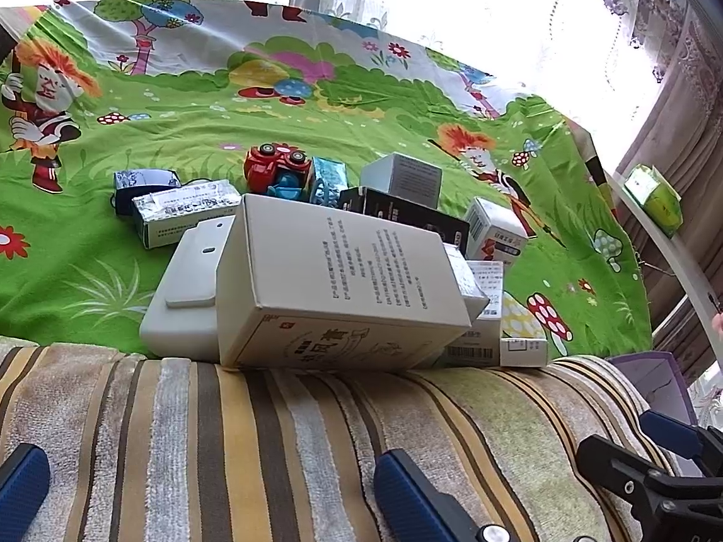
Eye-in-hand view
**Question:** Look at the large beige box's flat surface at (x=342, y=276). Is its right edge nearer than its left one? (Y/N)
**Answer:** N

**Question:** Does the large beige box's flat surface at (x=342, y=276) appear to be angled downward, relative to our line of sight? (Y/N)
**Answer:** N

